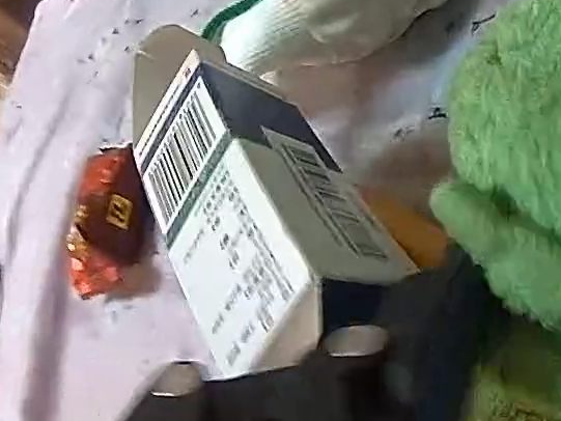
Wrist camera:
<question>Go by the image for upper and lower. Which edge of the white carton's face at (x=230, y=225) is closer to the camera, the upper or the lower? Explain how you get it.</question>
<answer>Normal (right, down, forward): (-0.76, -0.19, -0.62)
Result: Lower</answer>
